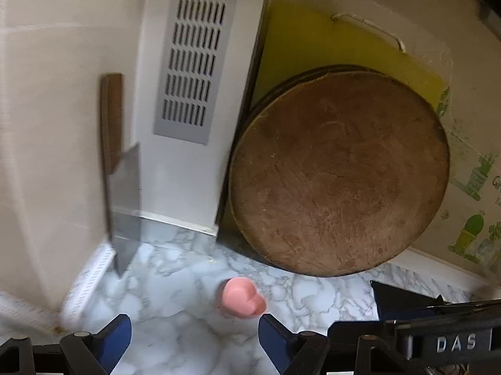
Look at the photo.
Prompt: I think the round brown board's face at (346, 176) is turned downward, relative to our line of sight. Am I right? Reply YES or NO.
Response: YES

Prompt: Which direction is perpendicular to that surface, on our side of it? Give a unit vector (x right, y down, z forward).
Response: [0.04, 0.53, -0.85]

